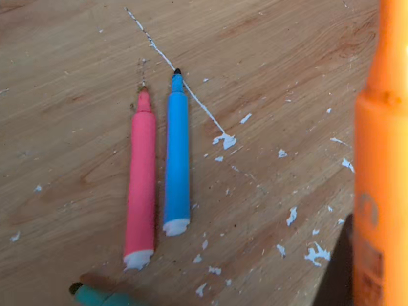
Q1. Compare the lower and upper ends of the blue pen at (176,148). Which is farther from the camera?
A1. Upper

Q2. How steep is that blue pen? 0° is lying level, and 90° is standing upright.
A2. 0 deg

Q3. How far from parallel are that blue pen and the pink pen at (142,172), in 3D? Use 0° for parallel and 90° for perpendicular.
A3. 1 deg

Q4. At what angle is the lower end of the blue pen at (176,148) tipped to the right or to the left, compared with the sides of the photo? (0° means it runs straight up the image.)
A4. 1 deg left

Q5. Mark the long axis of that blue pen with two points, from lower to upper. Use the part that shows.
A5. (176,235) and (177,69)

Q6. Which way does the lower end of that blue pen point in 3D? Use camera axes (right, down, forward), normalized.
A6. x=0.09, y=0.90, z=-0.42

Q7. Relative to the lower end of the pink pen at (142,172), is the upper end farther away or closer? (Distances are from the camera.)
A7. Farther away

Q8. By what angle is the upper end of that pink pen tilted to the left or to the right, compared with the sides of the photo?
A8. 2 deg right

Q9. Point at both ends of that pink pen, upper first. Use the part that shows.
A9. (145,87) and (138,269)

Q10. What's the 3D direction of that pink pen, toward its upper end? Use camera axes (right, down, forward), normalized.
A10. x=-0.12, y=-0.90, z=0.43

